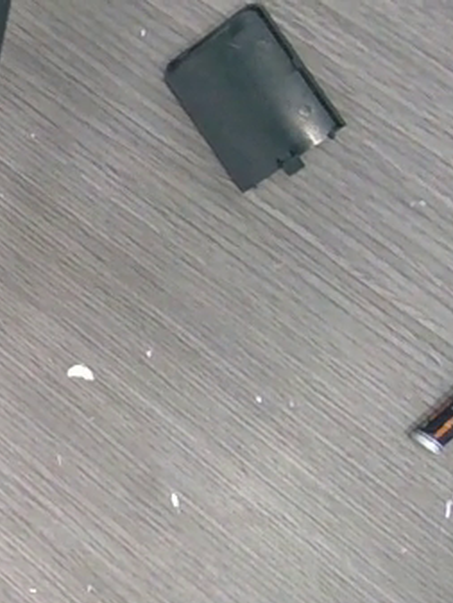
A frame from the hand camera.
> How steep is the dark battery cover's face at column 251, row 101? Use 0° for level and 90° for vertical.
2 degrees.
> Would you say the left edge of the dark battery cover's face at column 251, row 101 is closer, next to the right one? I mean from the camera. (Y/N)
Y
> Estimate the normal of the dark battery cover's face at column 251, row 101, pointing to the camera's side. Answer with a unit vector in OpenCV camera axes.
(0.19, 0.03, -0.98)
